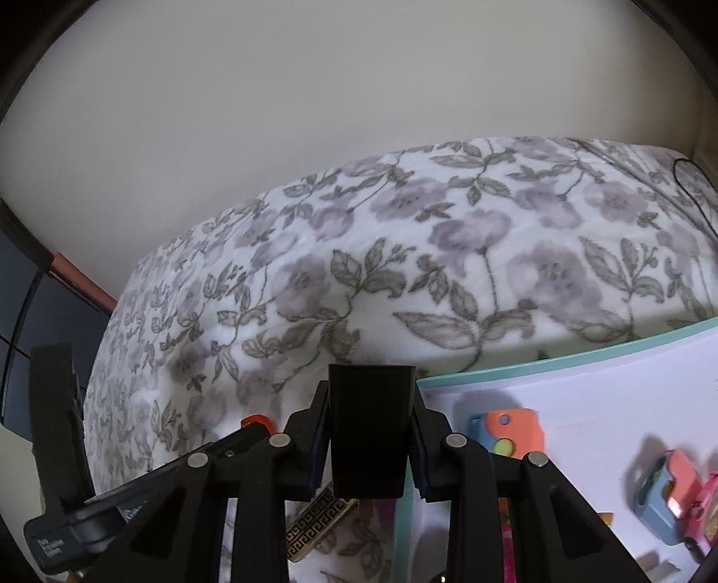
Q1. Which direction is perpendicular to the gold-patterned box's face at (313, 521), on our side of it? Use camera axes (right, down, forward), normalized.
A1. [-0.36, -0.52, -0.77]

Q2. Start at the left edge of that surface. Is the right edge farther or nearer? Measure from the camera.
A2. nearer

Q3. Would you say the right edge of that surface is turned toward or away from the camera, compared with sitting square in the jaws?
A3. toward

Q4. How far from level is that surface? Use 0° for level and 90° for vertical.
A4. 2°

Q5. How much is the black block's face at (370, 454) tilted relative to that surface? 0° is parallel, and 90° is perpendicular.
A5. 40°

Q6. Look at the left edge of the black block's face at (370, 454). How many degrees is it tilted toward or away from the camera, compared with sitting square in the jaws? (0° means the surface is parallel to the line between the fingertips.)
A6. 0°

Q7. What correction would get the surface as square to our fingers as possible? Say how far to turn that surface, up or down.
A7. turn it 8° down

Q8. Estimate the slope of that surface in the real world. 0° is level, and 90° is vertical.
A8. 42°

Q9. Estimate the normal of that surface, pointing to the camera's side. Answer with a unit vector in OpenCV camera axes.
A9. [-0.02, 0.03, -1.00]

